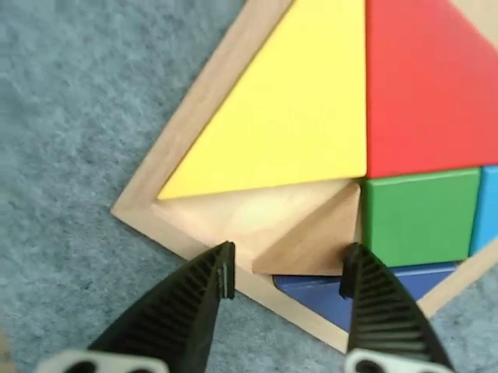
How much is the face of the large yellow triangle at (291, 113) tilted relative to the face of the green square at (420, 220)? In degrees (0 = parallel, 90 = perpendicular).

1 degree

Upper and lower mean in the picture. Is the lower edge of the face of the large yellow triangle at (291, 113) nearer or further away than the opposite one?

Further away

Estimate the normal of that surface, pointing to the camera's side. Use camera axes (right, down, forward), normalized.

(-0.05, 0.41, -0.91)

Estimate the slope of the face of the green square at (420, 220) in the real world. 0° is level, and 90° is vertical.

1 degree

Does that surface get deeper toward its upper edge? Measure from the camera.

No

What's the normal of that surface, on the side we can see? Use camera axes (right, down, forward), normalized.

(-0.03, 0.42, -0.91)

